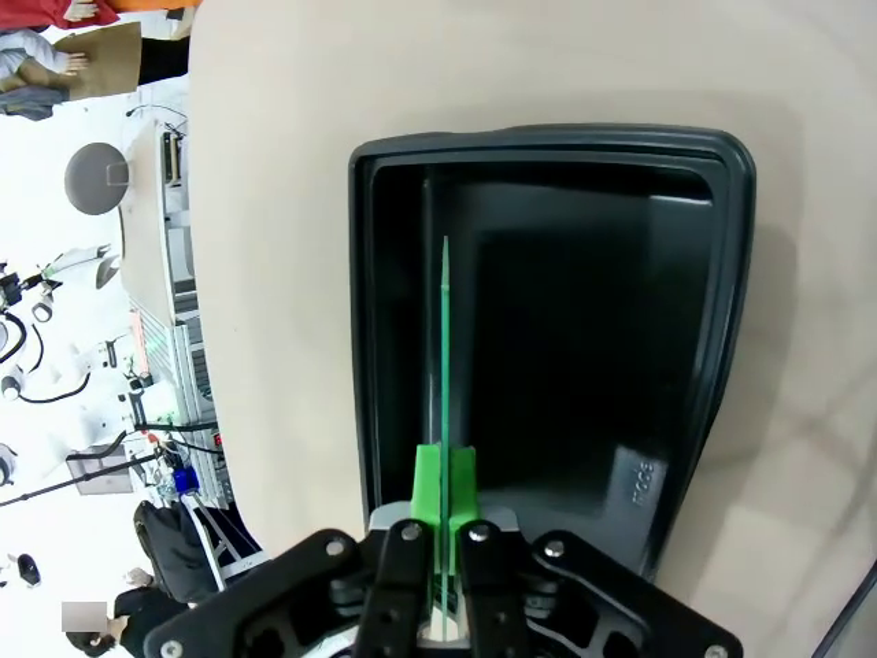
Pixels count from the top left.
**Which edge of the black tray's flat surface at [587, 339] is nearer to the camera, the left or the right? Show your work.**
Normal (right, down, forward): (-0.73, 0.19, -0.66)
Result: Right

